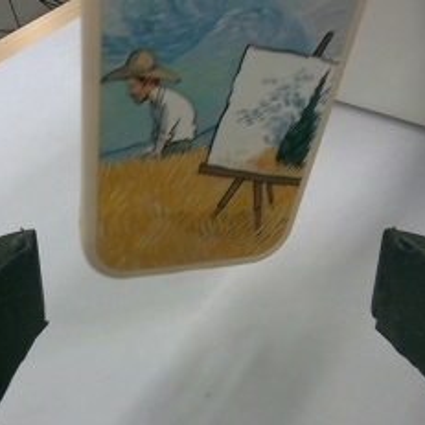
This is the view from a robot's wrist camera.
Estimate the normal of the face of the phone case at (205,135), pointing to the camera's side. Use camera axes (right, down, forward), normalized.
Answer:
(0.40, 0.47, -0.79)
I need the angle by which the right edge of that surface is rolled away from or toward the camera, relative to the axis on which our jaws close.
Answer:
Away by 19°
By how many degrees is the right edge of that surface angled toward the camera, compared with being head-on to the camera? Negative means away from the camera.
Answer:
-24
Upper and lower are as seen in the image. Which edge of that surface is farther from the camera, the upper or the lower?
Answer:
Lower
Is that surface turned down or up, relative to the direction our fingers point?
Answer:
Down
